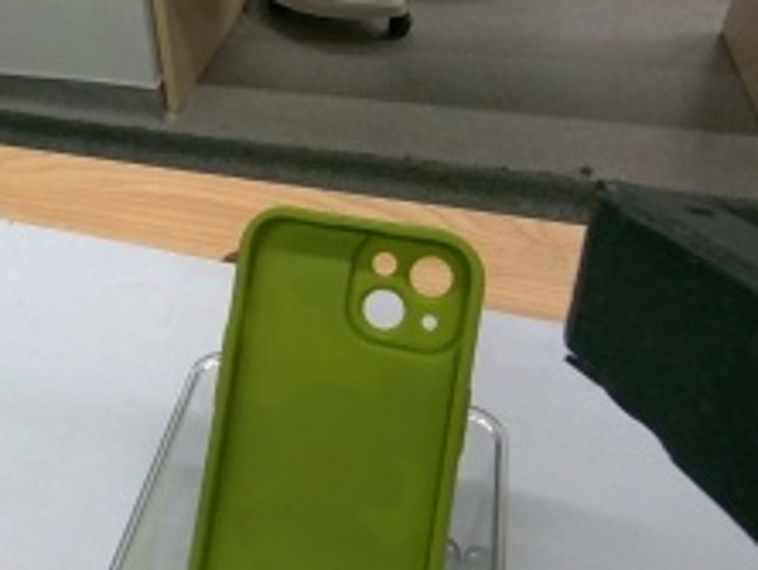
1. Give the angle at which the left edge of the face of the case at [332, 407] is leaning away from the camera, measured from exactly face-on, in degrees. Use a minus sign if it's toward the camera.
5
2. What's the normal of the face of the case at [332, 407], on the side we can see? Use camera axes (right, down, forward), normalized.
x=-0.03, y=0.03, z=-1.00
